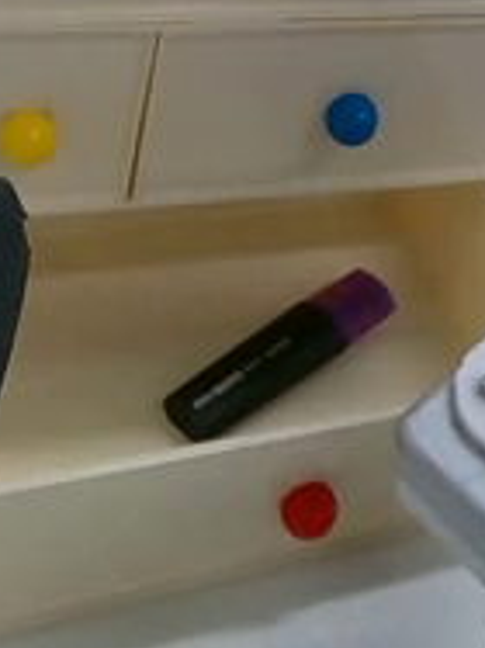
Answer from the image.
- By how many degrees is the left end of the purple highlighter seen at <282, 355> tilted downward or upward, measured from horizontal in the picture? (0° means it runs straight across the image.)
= downward by 35 degrees
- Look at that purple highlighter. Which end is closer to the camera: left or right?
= the left end
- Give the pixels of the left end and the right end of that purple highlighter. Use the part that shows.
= <175, 429> and <385, 283>
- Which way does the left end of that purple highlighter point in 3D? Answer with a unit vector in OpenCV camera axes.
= [-0.75, 0.49, -0.45]
